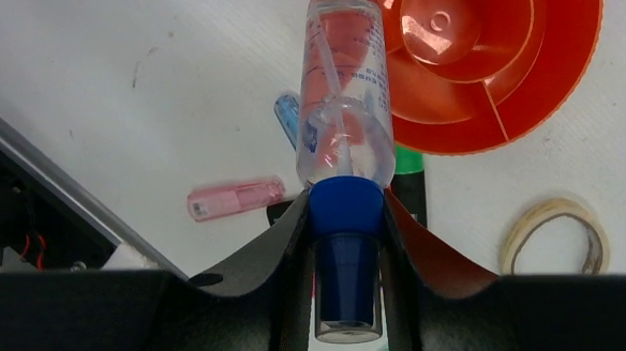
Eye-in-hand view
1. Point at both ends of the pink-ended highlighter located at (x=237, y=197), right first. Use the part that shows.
(x=284, y=188) and (x=187, y=207)
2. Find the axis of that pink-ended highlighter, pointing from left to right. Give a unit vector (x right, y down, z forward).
(0.96, -0.20, -0.20)
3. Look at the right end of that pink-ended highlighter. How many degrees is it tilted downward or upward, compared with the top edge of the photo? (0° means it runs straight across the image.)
12 degrees up
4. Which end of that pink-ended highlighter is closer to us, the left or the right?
right
